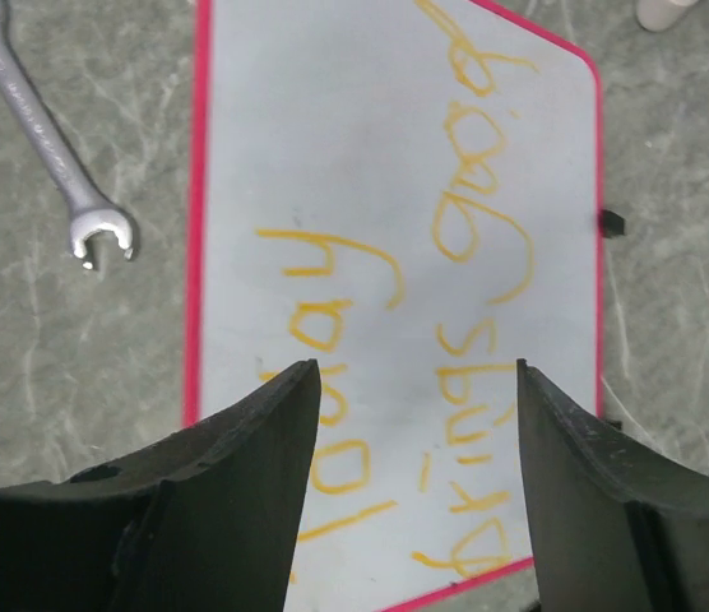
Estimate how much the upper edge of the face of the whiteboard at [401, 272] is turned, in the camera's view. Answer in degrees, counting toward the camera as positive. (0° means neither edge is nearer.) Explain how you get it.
Normal (right, down, forward): x=0.50, y=-0.02, z=-0.87
Result: -5

